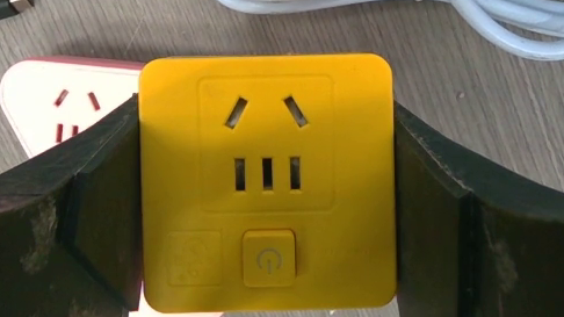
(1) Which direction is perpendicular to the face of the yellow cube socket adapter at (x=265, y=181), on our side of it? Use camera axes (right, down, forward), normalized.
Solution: (0.02, 0.18, -0.98)
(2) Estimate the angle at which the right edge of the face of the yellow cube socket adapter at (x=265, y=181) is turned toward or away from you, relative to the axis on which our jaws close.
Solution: 0 deg.
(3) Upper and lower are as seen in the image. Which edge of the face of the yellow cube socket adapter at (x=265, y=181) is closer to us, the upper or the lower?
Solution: Upper.
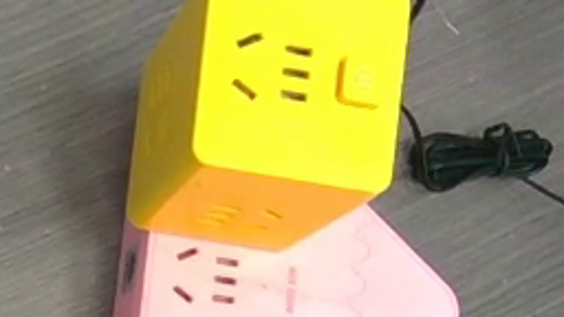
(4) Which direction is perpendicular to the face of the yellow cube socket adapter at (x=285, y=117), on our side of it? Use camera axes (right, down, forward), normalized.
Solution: (0.42, -0.31, -0.85)
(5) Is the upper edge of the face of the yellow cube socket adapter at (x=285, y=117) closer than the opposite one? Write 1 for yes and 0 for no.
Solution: 0
